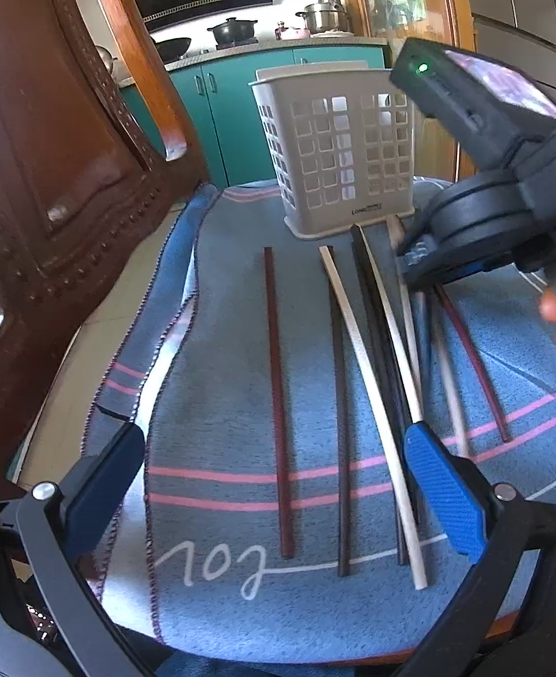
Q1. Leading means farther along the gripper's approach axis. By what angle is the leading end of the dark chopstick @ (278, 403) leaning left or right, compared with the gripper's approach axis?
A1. 3° left

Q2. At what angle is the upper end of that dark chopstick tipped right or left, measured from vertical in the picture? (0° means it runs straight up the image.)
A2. 4° left

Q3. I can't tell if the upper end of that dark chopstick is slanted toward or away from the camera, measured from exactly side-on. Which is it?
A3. Away

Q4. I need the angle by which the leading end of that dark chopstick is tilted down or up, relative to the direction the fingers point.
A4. 29° up

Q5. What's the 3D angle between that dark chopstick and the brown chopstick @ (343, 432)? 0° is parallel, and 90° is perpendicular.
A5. 8°

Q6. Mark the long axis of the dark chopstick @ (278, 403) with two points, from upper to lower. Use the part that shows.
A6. (267, 247) and (288, 558)

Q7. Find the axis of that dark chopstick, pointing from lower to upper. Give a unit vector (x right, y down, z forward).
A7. (-0.06, -0.70, 0.71)

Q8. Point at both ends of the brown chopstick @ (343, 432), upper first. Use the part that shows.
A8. (333, 285) and (343, 576)

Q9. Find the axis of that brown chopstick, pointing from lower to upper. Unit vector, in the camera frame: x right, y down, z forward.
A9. (0.08, -0.71, 0.70)

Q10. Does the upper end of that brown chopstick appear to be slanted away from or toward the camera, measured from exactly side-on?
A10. Away

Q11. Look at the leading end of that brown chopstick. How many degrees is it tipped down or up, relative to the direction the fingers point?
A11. 29° up

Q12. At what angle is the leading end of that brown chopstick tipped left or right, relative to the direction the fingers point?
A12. 6° right

